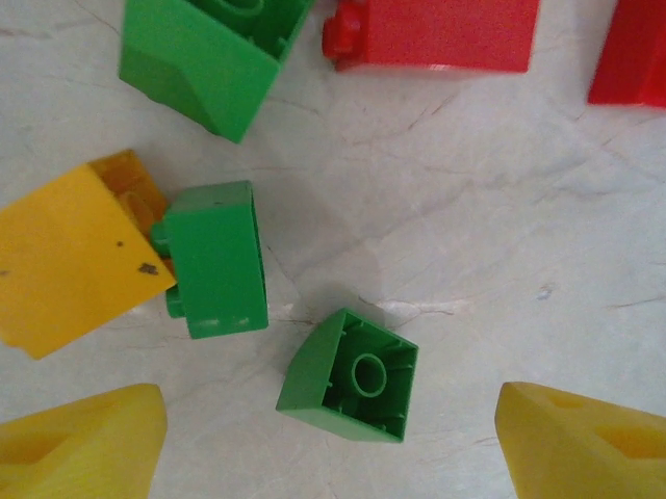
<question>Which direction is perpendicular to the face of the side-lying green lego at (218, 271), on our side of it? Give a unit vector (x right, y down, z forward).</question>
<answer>x=0.18, y=0.32, z=-0.93</answer>
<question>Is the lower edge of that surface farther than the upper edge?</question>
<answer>Yes</answer>
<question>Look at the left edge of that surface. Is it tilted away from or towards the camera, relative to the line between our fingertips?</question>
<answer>Towards</answer>
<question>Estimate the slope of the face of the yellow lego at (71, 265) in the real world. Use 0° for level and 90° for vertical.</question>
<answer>0 degrees</answer>
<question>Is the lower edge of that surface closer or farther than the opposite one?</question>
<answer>Farther</answer>
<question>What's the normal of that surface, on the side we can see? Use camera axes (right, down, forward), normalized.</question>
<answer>x=0.18, y=0.33, z=-0.92</answer>
